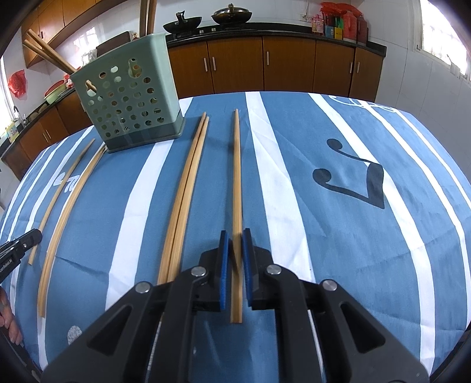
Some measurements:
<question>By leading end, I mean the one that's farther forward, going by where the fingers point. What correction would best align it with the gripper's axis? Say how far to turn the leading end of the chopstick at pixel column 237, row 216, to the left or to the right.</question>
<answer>0 deg</answer>
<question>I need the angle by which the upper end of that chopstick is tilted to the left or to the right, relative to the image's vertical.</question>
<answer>0 deg</answer>
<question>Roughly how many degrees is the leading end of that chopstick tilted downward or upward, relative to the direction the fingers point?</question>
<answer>up by 35 deg</answer>
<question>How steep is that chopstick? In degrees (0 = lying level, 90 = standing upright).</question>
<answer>1 deg</answer>
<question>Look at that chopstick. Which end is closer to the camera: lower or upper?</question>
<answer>lower</answer>
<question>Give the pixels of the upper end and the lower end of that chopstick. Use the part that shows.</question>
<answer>column 236, row 108 and column 237, row 323</answer>
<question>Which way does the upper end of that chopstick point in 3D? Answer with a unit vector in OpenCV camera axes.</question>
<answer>[0.00, -0.76, 0.65]</answer>
